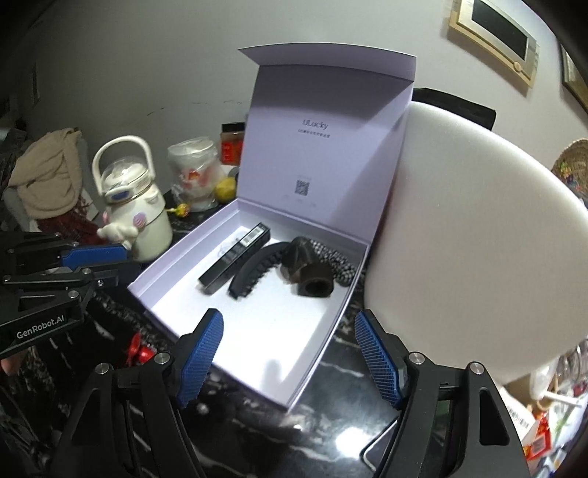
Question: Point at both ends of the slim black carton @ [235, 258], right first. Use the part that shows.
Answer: [268, 227] and [202, 290]

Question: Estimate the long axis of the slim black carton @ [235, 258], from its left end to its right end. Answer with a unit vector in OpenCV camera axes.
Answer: x=0.63, y=-0.65, z=0.43

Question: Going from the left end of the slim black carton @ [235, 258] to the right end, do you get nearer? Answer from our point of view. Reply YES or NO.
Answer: NO

